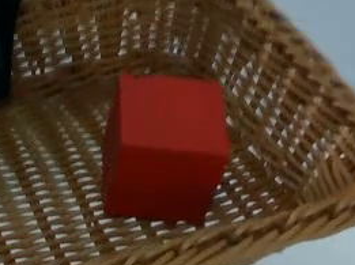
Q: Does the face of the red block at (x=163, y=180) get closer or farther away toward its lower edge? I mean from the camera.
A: farther away
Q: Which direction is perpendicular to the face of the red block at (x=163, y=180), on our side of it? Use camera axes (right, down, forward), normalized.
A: x=0.07, y=0.76, z=-0.64
